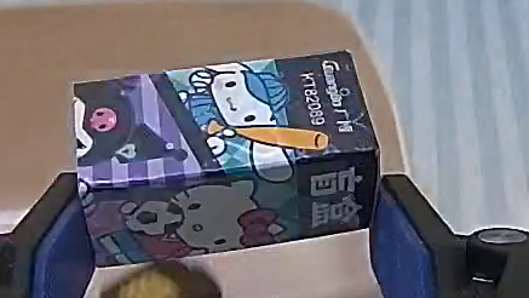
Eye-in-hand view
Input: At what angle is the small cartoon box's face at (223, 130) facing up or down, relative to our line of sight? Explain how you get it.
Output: Normal (right, down, forward): x=-0.04, y=-0.61, z=-0.79
Result: Up by 39 degrees.
